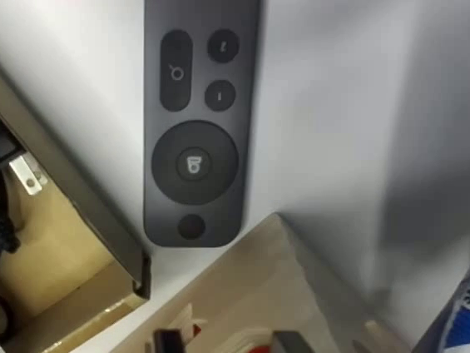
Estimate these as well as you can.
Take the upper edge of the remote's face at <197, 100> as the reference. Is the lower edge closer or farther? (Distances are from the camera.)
Farther.

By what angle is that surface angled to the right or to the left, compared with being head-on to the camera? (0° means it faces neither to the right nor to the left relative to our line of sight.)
3° to the right.

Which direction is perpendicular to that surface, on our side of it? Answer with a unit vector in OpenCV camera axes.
(0.10, 0.33, -0.94)

